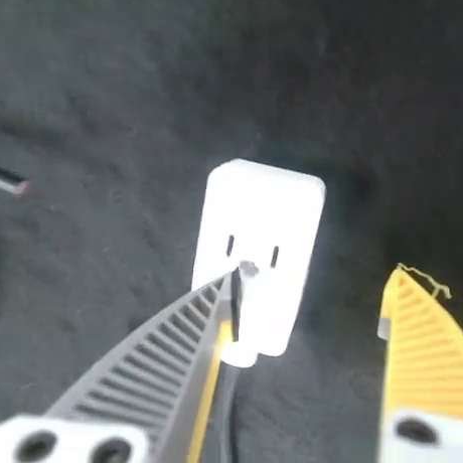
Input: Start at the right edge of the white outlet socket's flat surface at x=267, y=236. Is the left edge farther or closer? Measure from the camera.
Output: farther
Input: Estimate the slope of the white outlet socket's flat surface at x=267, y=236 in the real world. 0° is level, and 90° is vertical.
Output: 2 degrees
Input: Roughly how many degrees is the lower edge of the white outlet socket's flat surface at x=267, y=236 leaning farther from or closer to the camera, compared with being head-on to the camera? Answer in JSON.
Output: {"direction": "farther", "degrees": 14}
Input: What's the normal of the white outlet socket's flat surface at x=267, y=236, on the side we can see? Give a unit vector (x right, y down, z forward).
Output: (-0.23, 0.23, -0.95)
